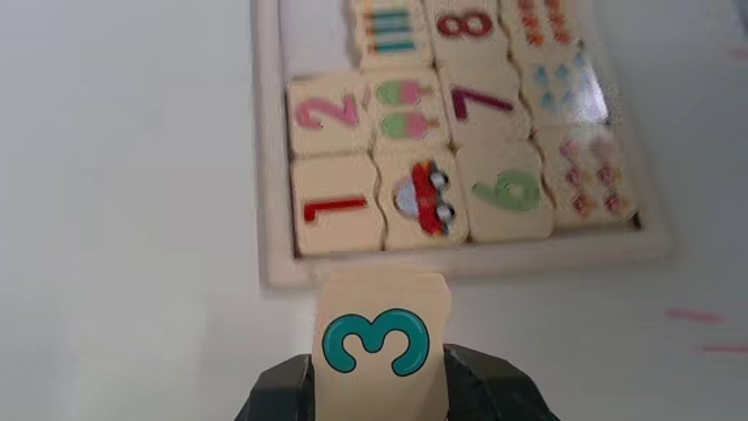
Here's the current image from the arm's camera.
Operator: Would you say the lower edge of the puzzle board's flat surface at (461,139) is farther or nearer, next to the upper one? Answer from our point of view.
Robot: Nearer
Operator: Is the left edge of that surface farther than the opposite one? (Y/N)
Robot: N
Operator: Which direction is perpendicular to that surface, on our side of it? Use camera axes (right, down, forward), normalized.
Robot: x=0.08, y=-0.50, z=-0.86
